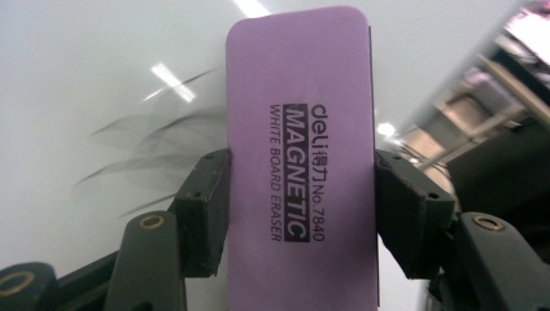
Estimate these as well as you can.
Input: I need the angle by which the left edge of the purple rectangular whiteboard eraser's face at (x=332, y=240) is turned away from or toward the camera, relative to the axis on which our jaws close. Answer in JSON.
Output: {"direction": "away", "degrees": 12}
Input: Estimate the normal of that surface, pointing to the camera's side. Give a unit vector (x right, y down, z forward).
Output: (-0.20, 0.02, -0.98)
